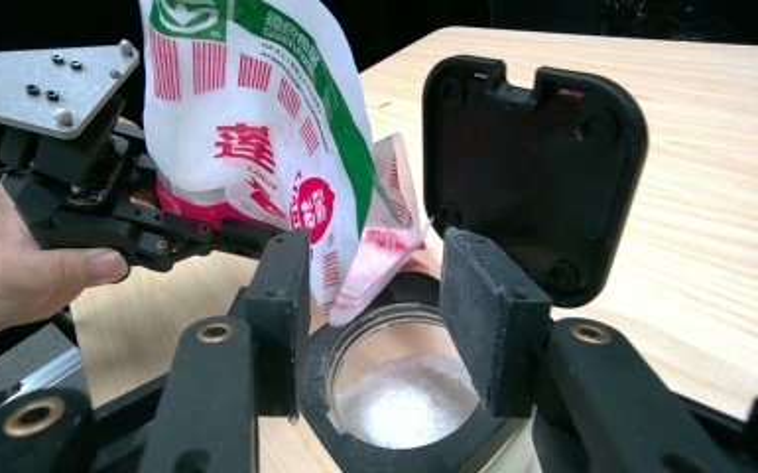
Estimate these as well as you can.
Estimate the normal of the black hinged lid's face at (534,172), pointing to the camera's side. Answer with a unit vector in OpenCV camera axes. x=-0.79, y=0.41, z=-0.45
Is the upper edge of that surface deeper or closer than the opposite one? closer
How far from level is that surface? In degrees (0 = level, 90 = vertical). 80°
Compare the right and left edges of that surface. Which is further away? the left edge
